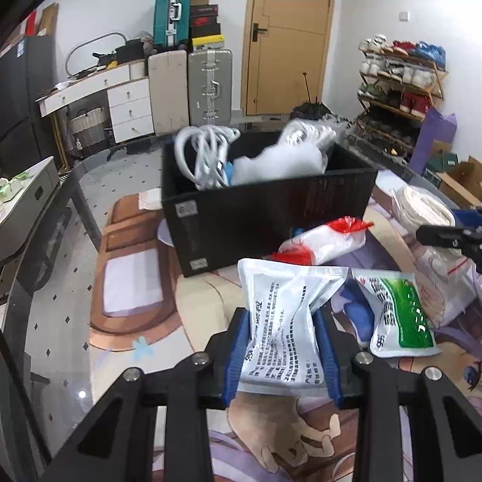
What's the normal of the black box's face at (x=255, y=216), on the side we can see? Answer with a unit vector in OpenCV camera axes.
(0.30, 0.64, -0.71)
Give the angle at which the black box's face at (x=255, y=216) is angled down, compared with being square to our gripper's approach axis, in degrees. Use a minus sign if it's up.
32
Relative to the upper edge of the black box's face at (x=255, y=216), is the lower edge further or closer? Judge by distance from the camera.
further
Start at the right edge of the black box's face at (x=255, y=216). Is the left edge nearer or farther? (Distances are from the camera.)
nearer
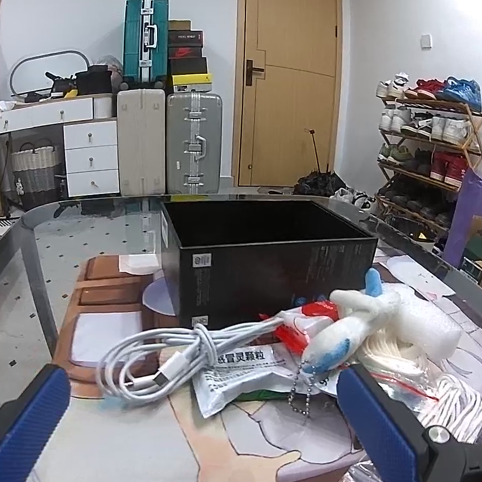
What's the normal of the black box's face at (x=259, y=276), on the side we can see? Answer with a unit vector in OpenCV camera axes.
(0.33, 0.35, -0.88)
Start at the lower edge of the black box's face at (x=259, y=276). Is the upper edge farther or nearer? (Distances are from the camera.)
nearer
